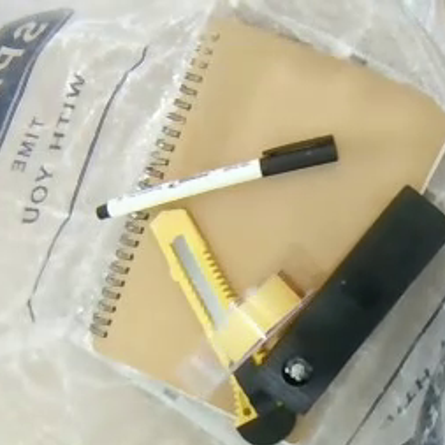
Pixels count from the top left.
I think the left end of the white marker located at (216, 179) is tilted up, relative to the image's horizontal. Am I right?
No.

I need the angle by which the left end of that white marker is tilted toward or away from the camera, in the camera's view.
Away from the camera by 20 degrees.

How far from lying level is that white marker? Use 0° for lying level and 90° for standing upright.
3 degrees.

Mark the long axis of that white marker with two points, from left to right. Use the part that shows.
(97, 216) and (336, 148)

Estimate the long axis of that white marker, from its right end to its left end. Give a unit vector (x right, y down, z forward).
[-0.91, 0.23, 0.34]

